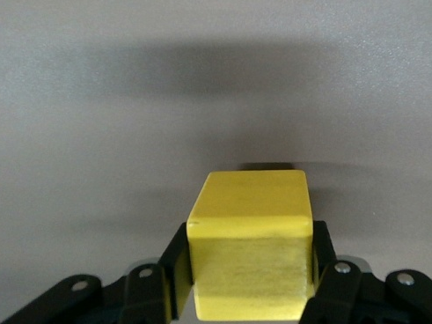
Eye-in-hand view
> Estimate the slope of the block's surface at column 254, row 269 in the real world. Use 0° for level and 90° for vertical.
5 degrees
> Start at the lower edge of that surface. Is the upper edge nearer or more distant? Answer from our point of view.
nearer
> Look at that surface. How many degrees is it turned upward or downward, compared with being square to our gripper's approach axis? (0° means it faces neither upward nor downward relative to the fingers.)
down by 5 degrees
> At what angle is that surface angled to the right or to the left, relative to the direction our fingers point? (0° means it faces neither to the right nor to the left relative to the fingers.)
0 degrees
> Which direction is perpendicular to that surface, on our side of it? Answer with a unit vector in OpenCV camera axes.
[-0.16, 0.34, -0.93]
